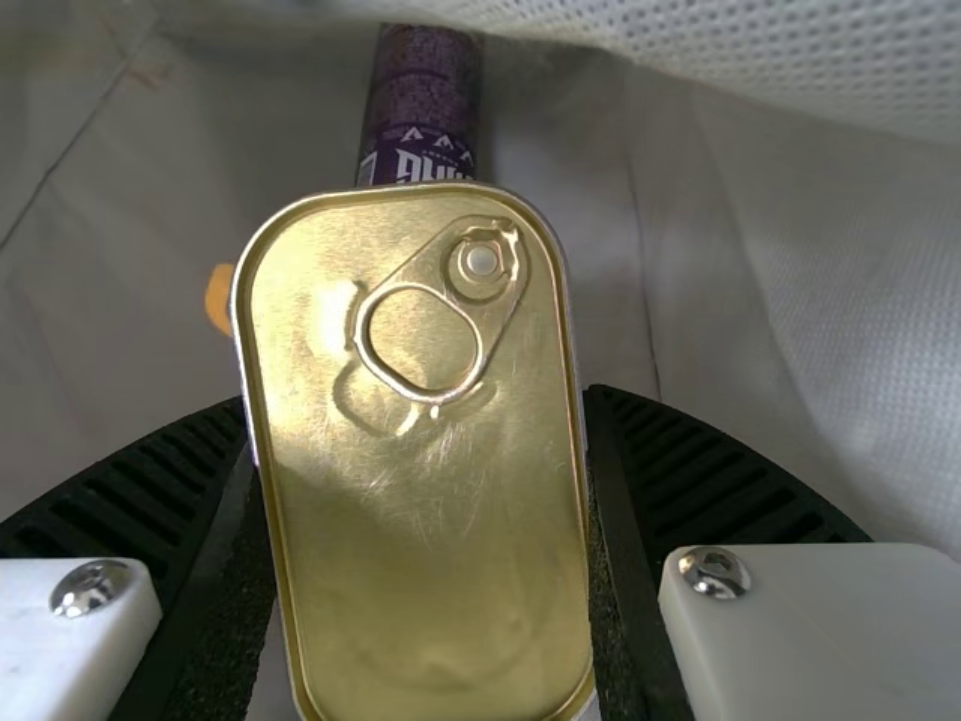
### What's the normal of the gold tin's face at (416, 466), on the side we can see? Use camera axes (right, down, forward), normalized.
x=0.06, y=0.03, z=-1.00

